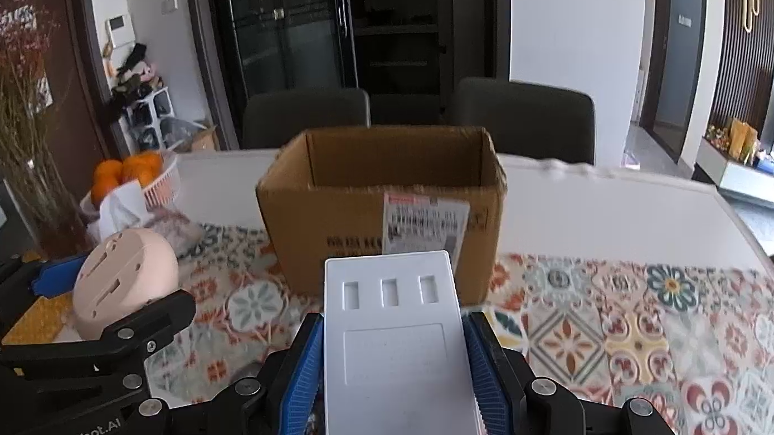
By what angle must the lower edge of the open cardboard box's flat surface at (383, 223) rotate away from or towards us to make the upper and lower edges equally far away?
Turn it towards us by 37 degrees.
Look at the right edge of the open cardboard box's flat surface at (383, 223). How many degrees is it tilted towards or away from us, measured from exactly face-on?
Towards by 15 degrees.
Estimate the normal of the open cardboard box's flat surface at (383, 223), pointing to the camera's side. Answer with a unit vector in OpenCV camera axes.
[-0.20, 0.58, -0.79]
